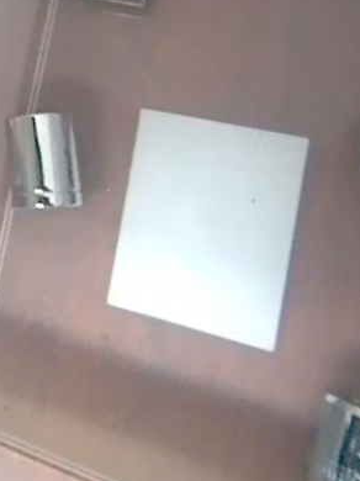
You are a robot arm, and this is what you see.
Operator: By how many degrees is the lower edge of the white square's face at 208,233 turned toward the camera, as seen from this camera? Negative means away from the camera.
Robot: -1
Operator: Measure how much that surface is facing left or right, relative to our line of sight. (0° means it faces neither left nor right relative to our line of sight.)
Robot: left by 1 degree
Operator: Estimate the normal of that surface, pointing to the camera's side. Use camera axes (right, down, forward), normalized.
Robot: [-0.04, 0.03, -1.00]
